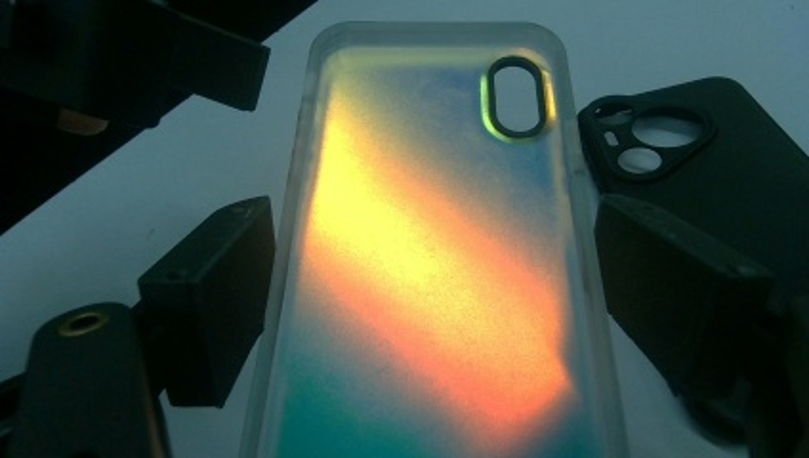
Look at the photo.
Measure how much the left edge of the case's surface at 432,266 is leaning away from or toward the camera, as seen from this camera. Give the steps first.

Normal (right, down, forward): (0.01, -0.42, -0.91)
Result: toward by 4 degrees

